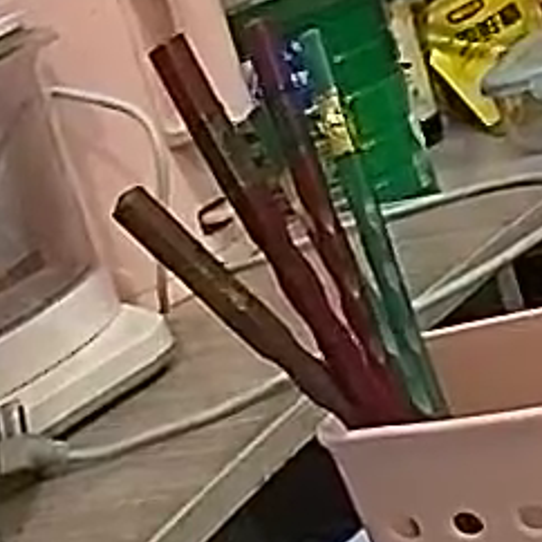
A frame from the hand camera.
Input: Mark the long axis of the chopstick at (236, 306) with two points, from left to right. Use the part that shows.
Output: (121, 194) and (354, 417)
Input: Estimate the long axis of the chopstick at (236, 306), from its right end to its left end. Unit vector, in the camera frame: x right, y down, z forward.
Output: (-0.68, -0.65, -0.35)
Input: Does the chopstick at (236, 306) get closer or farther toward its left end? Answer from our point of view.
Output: closer
